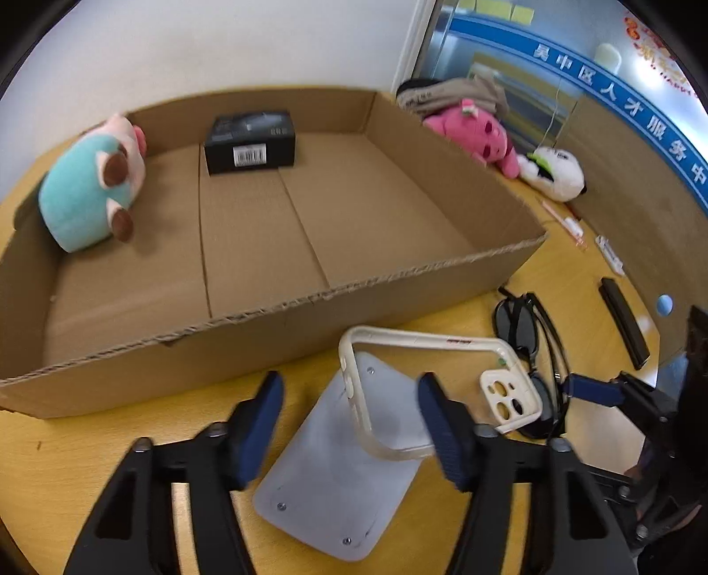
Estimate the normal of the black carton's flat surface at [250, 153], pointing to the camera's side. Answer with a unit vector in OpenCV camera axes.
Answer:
(0.31, 0.73, -0.60)
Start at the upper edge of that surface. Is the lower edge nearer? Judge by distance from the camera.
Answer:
No.
